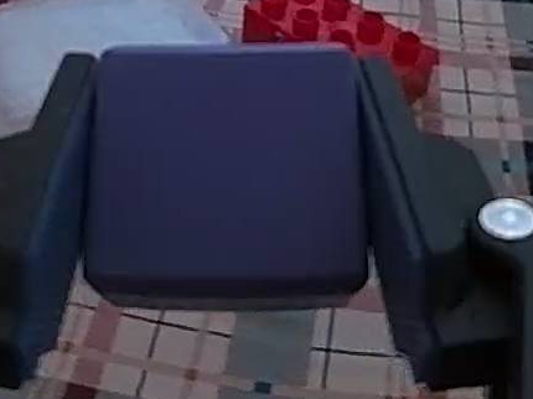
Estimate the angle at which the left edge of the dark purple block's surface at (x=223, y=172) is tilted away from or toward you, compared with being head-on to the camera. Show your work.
Normal (right, down, forward): [0.05, -0.23, -0.97]
Result: 0 degrees
